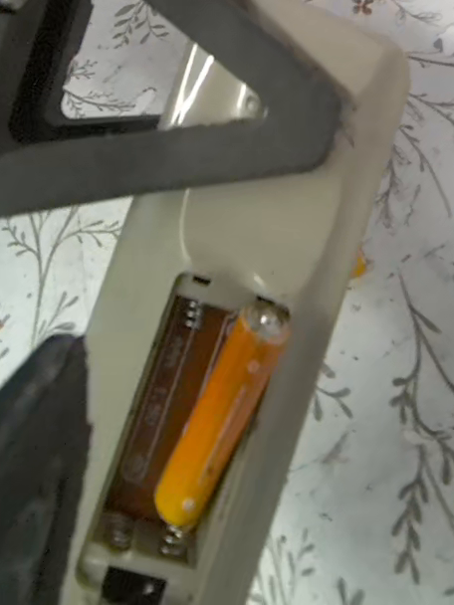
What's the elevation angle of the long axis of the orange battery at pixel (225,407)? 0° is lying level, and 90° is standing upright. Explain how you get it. Ends: upper (274,305); lower (168,526)
Axis, lower to upper (right, down, forward): [0.44, -0.82, -0.37]
Up: [-0.23, -0.27, -0.93]
Result: 28 degrees
